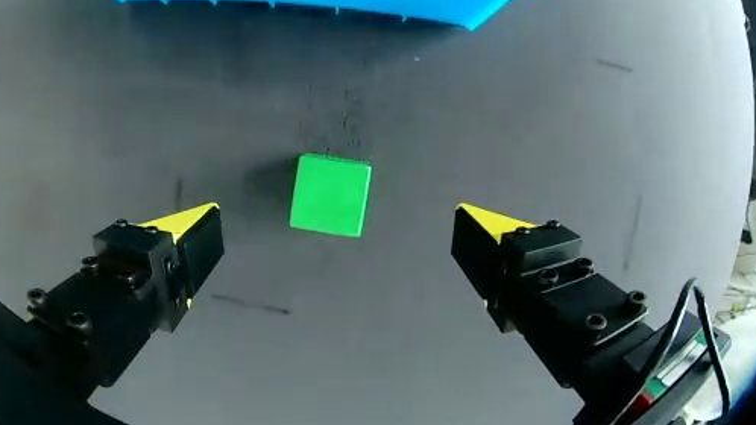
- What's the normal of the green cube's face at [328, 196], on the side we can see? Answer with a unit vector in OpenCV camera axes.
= (0.13, 0.22, -0.97)
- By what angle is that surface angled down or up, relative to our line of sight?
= down by 10 degrees
